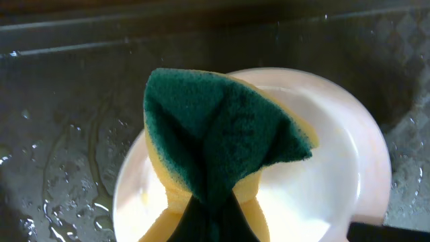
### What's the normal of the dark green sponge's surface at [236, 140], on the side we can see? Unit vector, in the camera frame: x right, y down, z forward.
(0.01, 0.01, -1.00)

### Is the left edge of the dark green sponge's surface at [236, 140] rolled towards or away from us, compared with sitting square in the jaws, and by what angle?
0 deg

